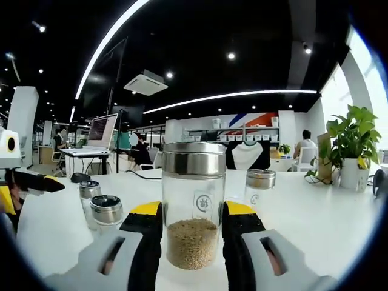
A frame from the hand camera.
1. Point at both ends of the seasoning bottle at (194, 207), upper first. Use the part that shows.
(194, 142) and (193, 269)
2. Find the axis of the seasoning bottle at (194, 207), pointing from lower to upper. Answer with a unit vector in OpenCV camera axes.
x=0.00, y=-0.99, z=0.11
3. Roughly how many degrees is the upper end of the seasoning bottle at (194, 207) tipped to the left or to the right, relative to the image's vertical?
0°
